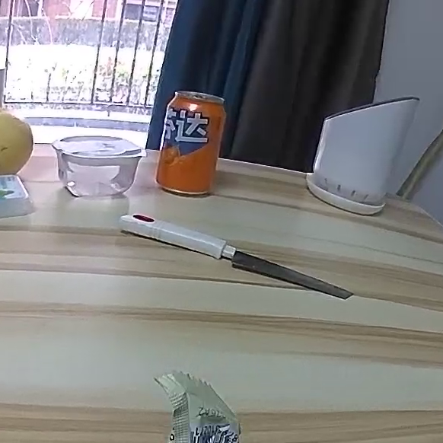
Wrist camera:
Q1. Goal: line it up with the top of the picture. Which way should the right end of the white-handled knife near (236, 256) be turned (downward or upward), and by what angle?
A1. turn it up by 19°

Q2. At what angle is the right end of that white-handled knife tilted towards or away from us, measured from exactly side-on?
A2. towards by 2°

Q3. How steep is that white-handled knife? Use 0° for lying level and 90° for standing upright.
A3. 4°

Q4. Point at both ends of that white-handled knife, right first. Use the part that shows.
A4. (350, 299) and (120, 219)

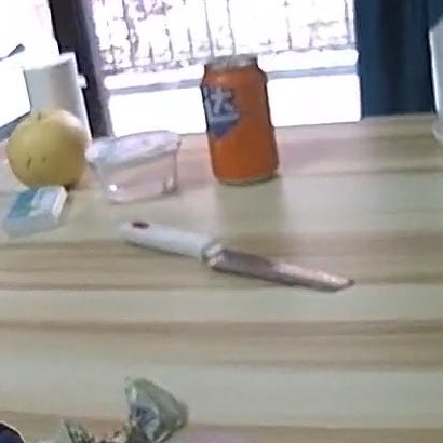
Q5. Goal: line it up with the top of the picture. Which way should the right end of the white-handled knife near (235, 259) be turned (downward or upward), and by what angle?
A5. turn it up by 16°

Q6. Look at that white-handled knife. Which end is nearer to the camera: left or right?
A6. right

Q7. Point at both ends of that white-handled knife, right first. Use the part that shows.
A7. (350, 291) and (120, 226)

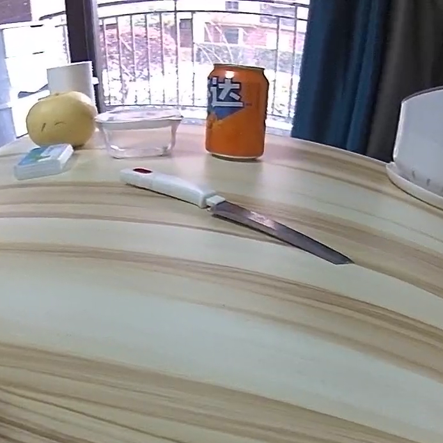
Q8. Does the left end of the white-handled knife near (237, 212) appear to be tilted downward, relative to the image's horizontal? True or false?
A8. false

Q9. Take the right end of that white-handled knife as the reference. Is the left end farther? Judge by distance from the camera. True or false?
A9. true

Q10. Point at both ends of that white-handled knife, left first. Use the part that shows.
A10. (120, 171) and (348, 268)

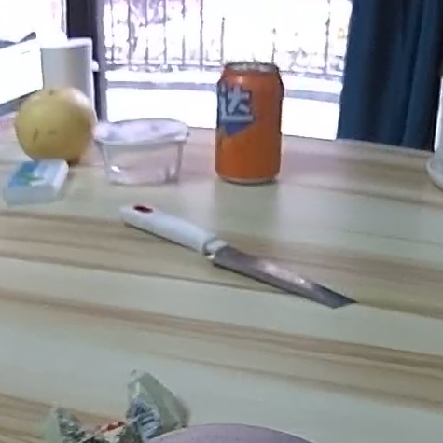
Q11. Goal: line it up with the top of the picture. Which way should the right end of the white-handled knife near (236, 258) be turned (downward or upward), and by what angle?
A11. turn it up by 24°

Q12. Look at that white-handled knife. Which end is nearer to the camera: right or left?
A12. right

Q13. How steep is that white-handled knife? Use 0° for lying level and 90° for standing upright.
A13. 3°

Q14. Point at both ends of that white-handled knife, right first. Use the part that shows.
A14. (350, 309) and (121, 208)

